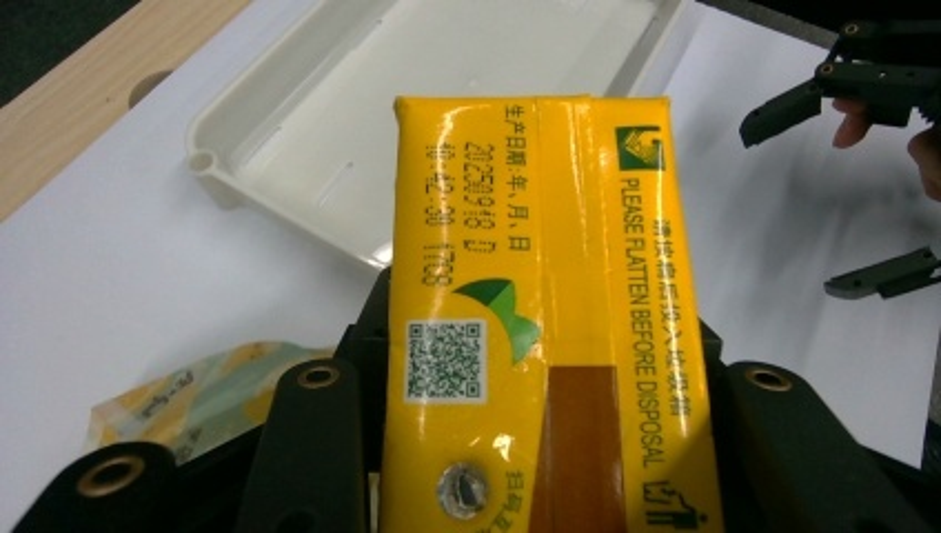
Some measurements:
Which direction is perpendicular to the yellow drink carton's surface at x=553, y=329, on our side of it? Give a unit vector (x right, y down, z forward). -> x=0.01, y=-0.25, z=-0.97
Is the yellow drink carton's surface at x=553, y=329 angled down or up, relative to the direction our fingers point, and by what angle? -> 32 degrees up.
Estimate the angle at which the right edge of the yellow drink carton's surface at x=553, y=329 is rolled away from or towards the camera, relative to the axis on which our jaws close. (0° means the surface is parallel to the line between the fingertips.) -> 1 degree away.
